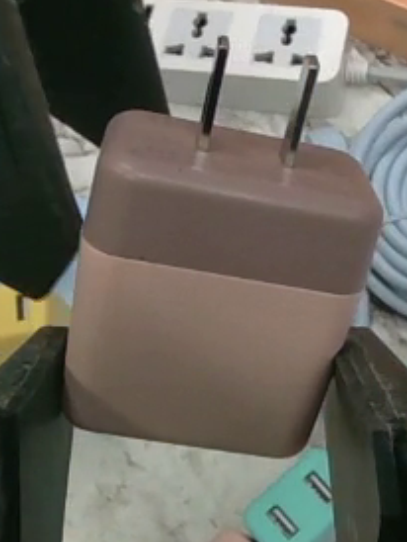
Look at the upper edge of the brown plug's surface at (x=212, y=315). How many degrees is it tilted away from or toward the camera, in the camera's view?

32 degrees toward

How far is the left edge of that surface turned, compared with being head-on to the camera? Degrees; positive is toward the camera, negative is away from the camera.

1

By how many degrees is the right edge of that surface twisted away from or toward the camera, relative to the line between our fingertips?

2 degrees away

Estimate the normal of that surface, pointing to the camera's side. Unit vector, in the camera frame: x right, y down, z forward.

[0.00, 0.48, -0.88]

